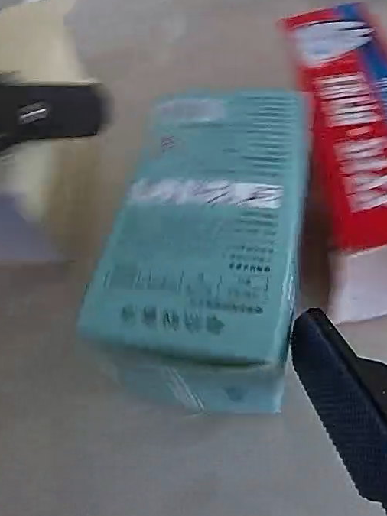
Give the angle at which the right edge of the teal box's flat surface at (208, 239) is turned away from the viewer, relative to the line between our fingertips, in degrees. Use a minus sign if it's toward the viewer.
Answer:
-15
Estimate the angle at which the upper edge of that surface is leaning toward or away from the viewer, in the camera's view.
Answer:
away by 34 deg
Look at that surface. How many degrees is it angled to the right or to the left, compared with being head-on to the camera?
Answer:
left by 8 deg
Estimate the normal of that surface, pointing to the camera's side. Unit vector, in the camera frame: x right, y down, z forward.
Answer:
x=-0.14, y=-0.52, z=-0.84
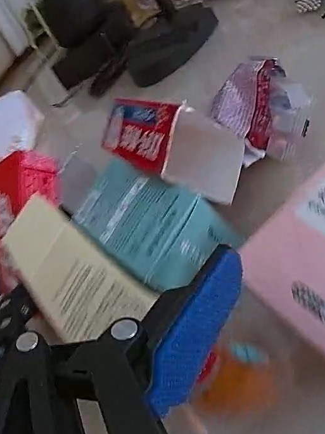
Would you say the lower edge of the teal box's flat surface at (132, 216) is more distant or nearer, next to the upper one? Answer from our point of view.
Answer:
nearer
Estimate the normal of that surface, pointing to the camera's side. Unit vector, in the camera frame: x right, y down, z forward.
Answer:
x=-0.57, y=-0.53, z=-0.63
